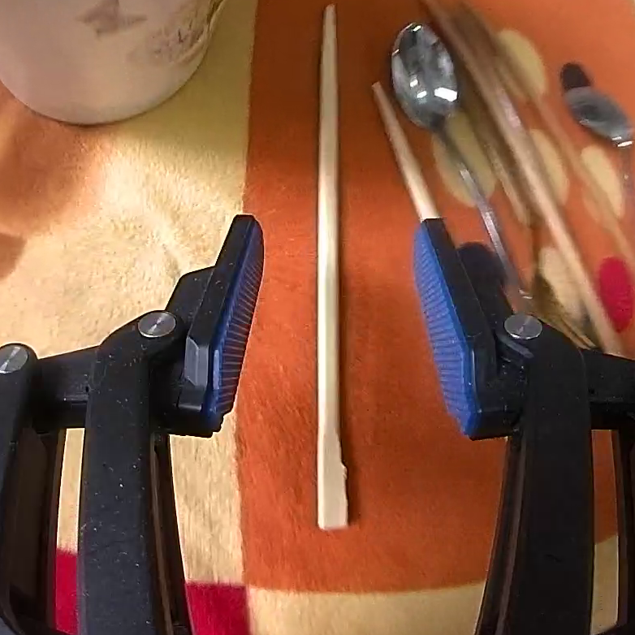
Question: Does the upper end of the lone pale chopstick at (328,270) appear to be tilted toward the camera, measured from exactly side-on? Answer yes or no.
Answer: No

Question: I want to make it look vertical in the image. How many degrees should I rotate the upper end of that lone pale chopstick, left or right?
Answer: 0 deg

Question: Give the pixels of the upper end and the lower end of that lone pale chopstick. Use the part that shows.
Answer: (328,6) and (329,529)

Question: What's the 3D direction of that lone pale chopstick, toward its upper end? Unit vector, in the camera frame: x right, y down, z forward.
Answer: [0.00, -1.00, 0.07]

